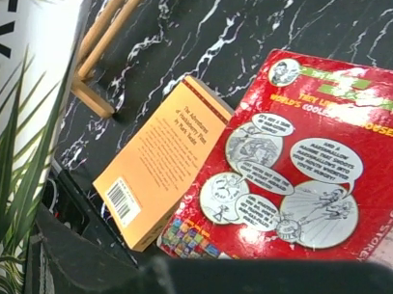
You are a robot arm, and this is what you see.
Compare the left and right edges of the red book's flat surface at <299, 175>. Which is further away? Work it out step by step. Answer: Normal (right, down, forward): x=-0.62, y=-0.27, z=-0.74
Result: left
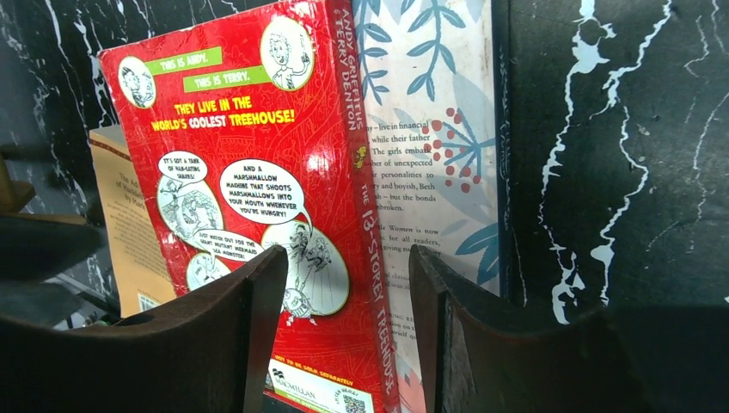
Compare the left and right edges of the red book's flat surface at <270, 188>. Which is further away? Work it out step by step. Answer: Normal (right, down, forward): x=-0.47, y=0.35, z=-0.81
Result: left
